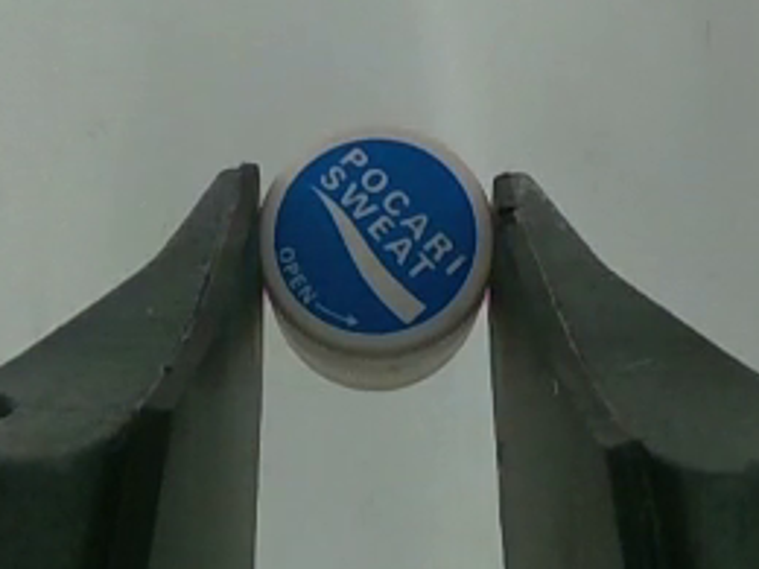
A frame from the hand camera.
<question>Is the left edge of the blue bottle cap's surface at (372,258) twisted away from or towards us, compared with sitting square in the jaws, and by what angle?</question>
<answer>1 deg towards us</answer>
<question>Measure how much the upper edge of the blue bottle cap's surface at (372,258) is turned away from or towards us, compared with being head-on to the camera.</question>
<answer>15 deg away from us</answer>
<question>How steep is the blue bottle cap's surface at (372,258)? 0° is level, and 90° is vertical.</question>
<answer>16 deg</answer>
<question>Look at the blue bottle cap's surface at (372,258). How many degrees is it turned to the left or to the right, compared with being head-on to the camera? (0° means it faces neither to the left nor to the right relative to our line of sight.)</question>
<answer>1 deg to the left</answer>
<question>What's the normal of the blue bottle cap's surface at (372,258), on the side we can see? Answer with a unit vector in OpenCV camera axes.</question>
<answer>[-0.01, -0.23, -0.97]</answer>
